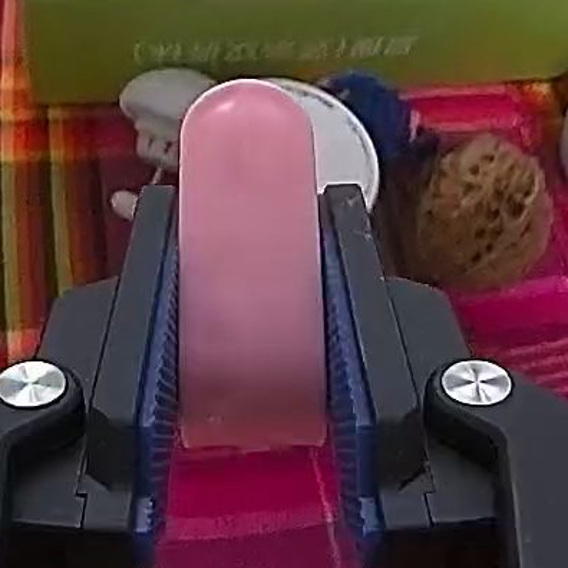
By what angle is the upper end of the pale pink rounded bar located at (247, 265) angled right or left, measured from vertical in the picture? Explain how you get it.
Ends: upper (240, 81); lower (254, 448)
Result: 2 degrees left
